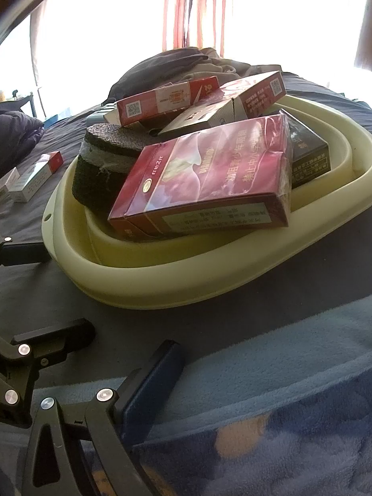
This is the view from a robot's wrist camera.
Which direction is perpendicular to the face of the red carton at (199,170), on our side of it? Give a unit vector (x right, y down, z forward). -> x=-0.47, y=-0.51, z=-0.73
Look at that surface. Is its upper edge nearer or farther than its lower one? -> farther
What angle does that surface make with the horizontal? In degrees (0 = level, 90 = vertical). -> 16°
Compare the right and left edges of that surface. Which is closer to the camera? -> right
